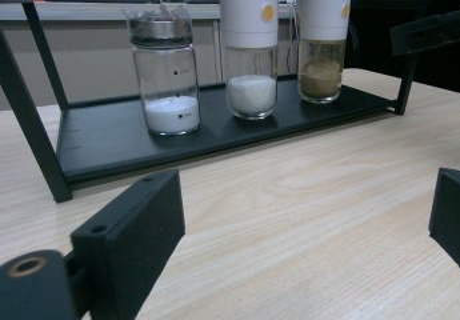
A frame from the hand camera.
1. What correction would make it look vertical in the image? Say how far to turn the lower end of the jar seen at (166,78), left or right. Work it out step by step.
Ends: lower (175,134); upper (157,15)
Result: turn it left by 9°
